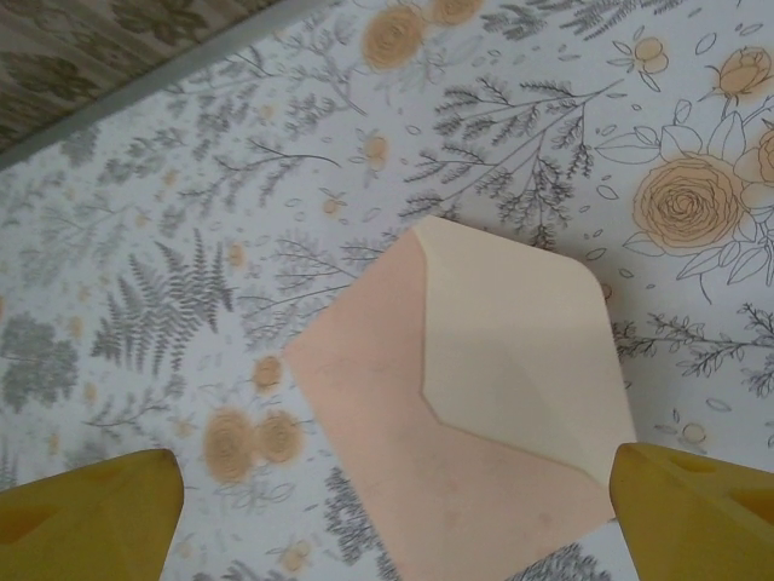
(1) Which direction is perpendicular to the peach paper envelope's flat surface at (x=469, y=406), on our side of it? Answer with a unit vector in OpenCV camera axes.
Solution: x=-0.47, y=-0.10, z=-0.87
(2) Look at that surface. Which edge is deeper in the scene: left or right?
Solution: the left edge
